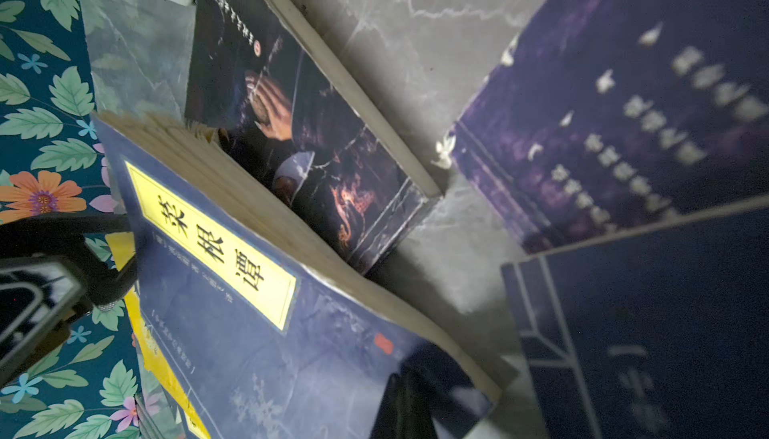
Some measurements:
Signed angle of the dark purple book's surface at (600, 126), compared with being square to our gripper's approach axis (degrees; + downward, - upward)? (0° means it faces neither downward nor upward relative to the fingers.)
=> -13
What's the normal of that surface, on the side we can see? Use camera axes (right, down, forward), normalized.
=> [-0.64, 0.16, -0.76]
